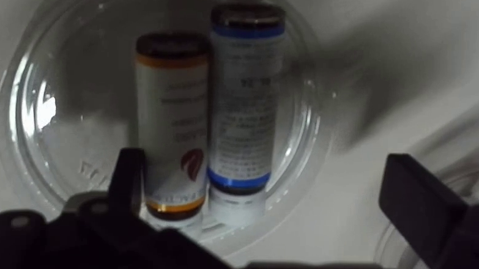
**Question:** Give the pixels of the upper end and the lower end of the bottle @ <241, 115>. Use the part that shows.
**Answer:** <251, 4> and <232, 225>

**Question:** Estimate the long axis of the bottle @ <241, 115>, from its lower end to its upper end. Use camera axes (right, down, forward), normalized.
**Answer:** [0.08, -0.90, -0.43]

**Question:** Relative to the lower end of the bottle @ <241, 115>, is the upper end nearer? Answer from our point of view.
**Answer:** yes

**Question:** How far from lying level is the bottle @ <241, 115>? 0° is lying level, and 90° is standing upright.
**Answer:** 0°

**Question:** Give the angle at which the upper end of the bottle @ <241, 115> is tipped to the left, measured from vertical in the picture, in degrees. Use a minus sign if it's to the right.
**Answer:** -5

